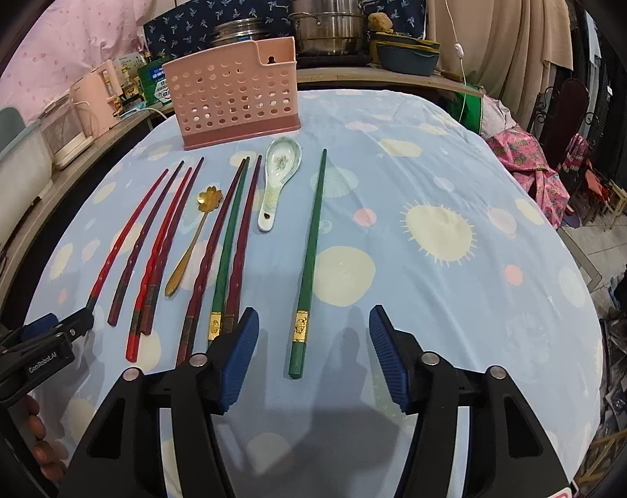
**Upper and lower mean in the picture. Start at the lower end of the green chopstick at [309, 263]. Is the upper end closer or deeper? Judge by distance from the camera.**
Deeper.

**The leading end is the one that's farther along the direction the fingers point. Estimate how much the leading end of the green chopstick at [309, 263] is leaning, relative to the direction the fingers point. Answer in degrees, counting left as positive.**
-7

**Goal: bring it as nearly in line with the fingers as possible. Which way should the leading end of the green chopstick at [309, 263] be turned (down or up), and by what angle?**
Turn it down by 36°.

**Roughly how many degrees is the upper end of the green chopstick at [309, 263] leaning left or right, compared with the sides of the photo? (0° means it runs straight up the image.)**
Right by 8°.

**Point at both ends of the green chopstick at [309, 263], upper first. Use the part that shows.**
[325, 148] and [294, 378]

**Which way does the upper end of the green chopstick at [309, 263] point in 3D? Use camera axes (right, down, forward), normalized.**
[0.10, -0.76, 0.64]

